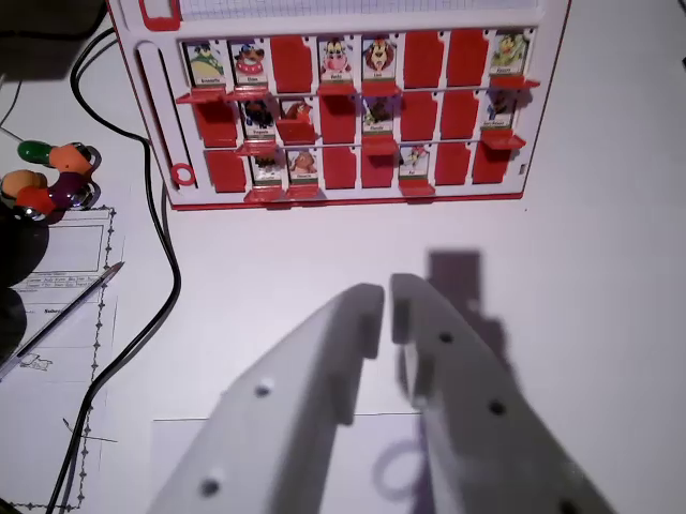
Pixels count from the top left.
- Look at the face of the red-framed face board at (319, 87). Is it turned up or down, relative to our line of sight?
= Down.
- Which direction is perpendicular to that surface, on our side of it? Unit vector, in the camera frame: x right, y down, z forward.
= [0.03, 0.61, -0.79]
